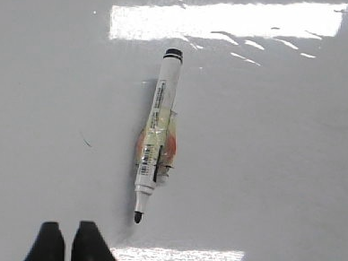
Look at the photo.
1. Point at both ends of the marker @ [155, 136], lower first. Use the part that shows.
[136, 222] and [174, 48]
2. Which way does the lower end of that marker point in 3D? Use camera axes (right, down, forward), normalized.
(-0.18, 0.91, -0.37)
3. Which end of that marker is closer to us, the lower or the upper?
The lower end.
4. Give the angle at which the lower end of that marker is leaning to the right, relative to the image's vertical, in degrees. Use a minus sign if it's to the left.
-13
